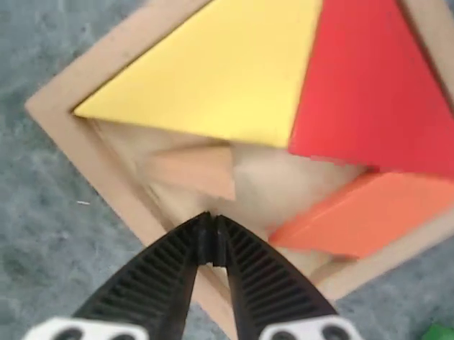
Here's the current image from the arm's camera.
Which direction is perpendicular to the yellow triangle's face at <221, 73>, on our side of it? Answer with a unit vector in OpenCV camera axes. (-0.02, 0.25, -0.97)
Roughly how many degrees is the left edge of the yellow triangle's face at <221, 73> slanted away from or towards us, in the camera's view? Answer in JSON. {"direction": "away", "degrees": 2}
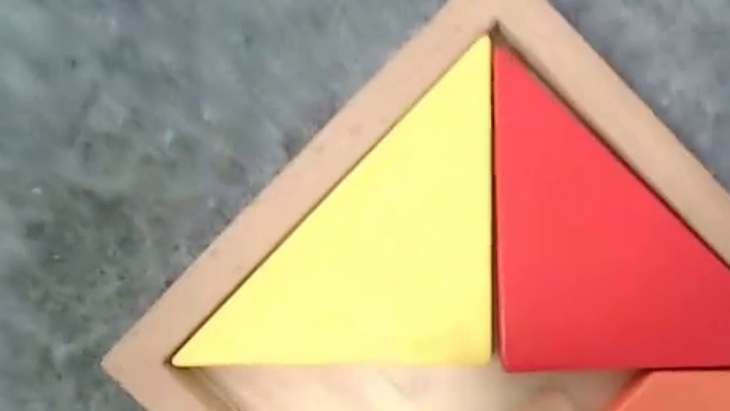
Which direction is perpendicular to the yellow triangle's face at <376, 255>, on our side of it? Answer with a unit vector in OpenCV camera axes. (-0.20, -0.13, -0.97)
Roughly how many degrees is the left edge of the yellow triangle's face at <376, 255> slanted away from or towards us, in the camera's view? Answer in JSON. {"direction": "away", "degrees": 11}
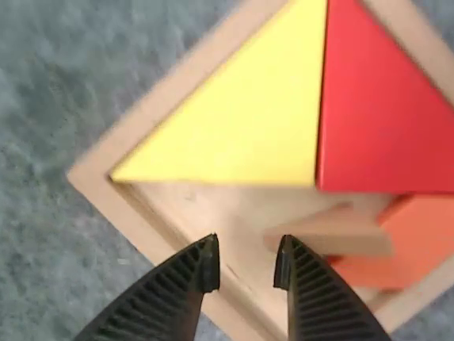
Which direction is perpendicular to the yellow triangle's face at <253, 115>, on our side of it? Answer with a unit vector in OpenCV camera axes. (-0.10, 0.11, -0.99)
